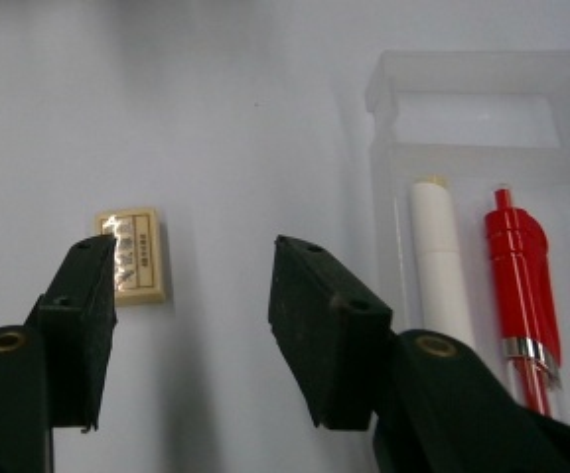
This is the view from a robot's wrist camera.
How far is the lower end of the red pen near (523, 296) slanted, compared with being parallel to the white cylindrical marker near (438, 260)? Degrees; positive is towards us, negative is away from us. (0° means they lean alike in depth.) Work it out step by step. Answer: Ends: lower (540, 414); upper (508, 187)
Axis, upper to lower (right, down, forward): (-0.07, 0.91, -0.41)
Other ends: lower (449, 347); upper (427, 177)
Other axis, upper to lower: (0.01, 0.94, -0.34)
Result: 6
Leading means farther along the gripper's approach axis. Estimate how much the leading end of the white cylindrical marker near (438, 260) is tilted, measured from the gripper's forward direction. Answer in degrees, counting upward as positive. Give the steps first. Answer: Ends: upper (427, 177); lower (449, 347)
Axis, lower to upper (right, down, forward): (-0.01, -0.94, 0.34)
Fingers: (-0.29, -0.31, 0.91)
Result: 53
